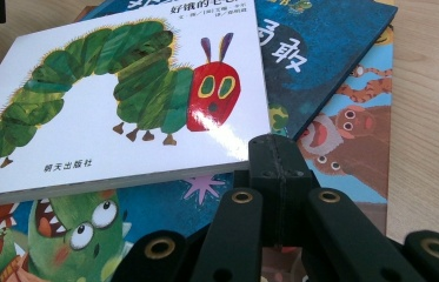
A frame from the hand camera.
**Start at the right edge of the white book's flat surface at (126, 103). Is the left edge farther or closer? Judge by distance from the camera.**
farther

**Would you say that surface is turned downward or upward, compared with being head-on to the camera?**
upward

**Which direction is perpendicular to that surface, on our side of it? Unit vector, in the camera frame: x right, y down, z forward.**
(-0.26, -0.47, -0.84)

